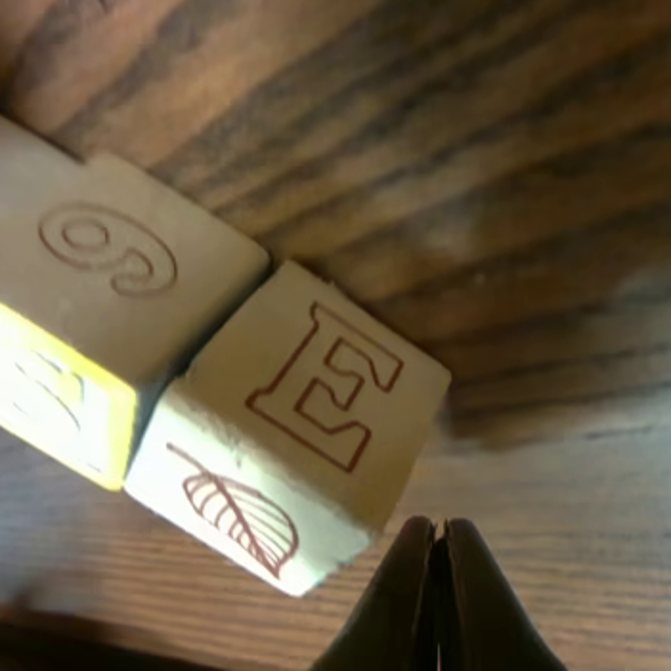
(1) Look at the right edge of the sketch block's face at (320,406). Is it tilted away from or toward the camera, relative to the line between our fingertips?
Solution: away from the camera
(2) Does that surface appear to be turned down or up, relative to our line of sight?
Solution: up
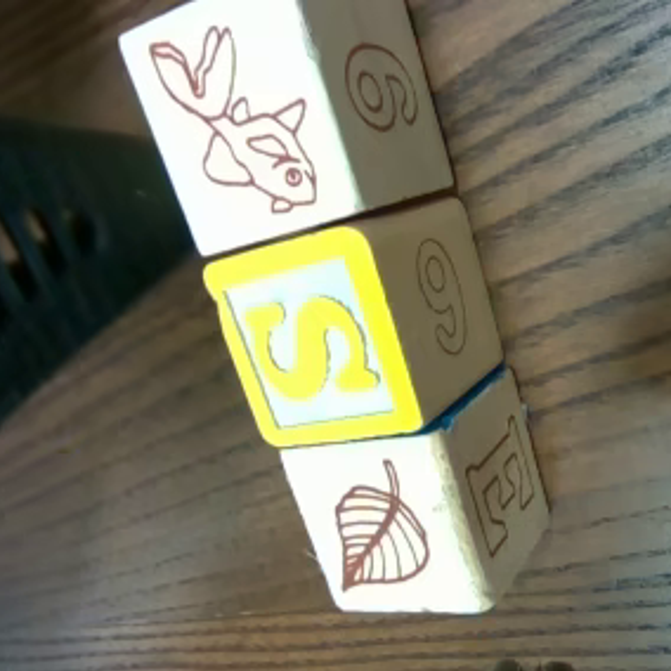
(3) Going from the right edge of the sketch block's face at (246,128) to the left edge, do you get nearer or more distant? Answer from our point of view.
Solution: more distant
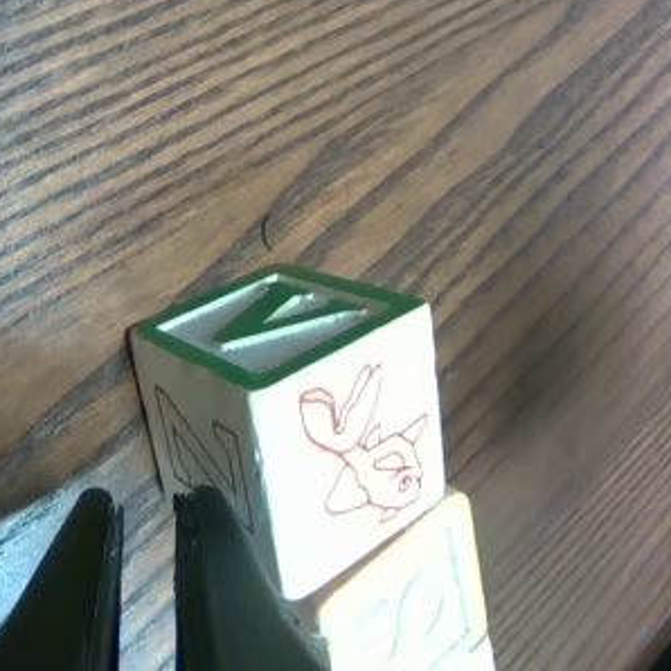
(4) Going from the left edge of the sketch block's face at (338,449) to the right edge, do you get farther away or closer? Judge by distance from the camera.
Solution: farther away
